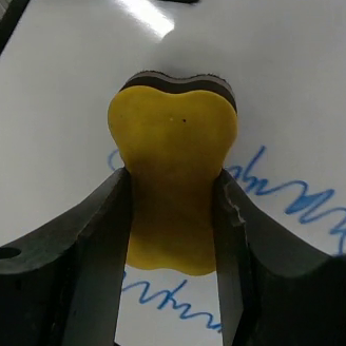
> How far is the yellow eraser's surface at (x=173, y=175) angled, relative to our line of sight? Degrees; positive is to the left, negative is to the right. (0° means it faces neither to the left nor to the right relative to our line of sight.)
7
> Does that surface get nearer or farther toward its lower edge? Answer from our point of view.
Farther
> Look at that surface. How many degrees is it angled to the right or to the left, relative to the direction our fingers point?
4° to the left
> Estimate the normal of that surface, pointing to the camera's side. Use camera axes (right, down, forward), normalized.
[-0.11, 0.52, -0.85]
